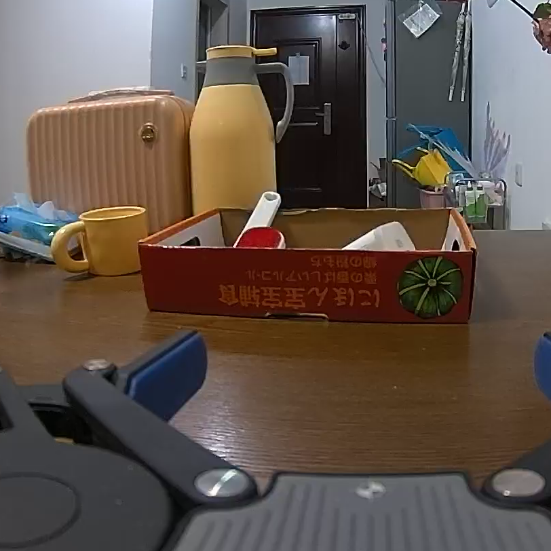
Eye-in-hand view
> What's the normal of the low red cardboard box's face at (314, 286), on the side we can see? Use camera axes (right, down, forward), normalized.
(-0.25, 0.34, -0.91)
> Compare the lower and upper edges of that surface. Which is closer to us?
the upper edge
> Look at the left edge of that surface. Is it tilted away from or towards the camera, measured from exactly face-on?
away from the camera
